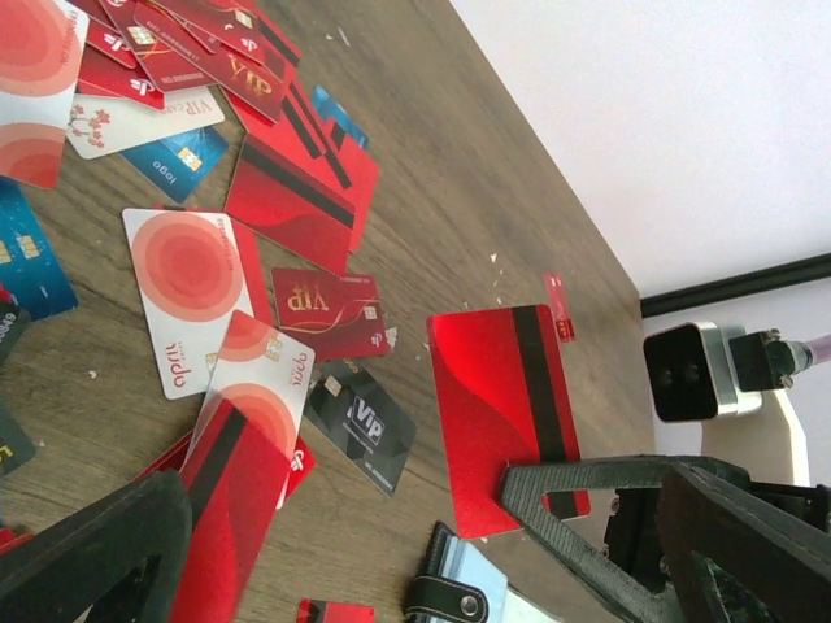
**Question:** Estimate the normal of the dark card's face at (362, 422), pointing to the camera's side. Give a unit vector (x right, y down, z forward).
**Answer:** (0.78, -0.24, -0.58)

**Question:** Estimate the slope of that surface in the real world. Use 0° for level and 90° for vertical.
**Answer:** 0 degrees

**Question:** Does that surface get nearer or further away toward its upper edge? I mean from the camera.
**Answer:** further away

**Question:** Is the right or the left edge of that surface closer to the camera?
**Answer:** left

